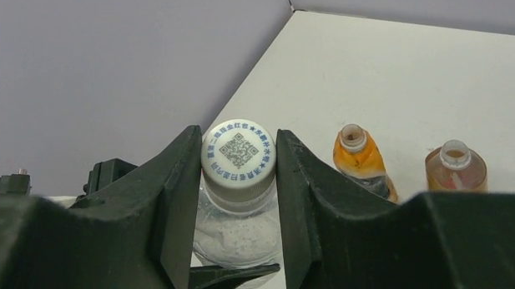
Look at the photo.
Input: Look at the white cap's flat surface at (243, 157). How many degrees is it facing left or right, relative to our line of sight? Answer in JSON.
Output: {"direction": "none", "degrees": 0}
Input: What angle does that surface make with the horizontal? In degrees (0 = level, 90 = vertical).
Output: 25°
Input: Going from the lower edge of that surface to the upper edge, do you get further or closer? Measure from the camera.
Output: further
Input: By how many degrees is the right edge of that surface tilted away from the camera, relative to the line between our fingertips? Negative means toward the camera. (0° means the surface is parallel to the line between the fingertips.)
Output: 0
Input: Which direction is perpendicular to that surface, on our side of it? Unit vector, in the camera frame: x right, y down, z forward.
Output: (0.03, -0.50, -0.86)
